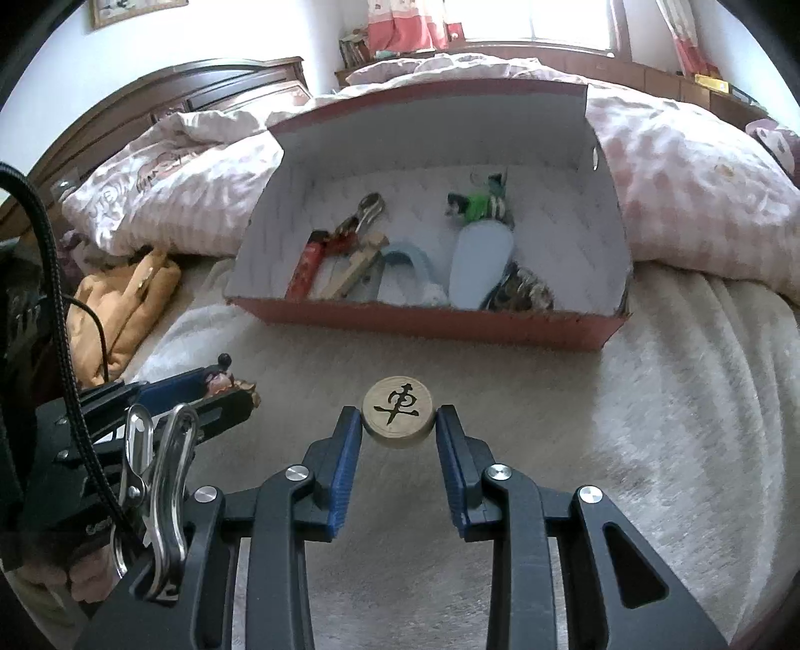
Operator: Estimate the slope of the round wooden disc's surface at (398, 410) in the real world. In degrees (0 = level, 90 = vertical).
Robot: 7 degrees
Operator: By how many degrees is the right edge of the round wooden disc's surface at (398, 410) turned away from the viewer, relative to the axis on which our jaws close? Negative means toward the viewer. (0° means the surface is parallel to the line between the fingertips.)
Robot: -6
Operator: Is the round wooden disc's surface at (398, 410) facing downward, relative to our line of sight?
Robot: nope
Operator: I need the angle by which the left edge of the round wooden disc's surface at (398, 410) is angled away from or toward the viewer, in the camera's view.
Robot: away by 6 degrees
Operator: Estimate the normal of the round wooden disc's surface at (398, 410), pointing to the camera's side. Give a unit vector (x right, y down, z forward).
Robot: [-0.09, -0.69, -0.72]
